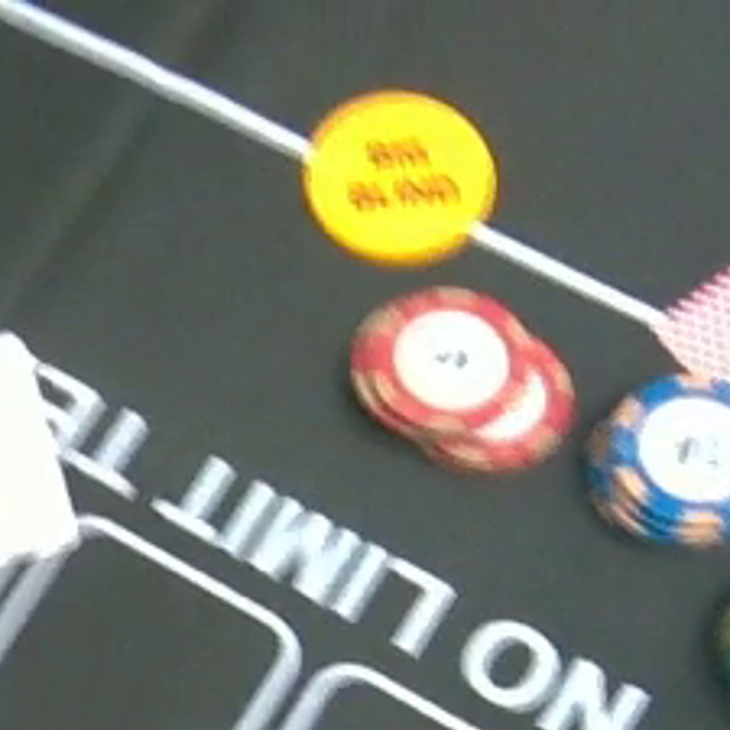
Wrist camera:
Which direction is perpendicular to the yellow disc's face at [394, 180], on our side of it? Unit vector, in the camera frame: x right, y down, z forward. [0.30, -0.46, -0.84]
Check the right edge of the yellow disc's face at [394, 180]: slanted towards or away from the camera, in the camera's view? away from the camera
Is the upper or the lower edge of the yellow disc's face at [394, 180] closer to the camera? the lower edge
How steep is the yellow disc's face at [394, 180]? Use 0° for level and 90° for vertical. 2 degrees
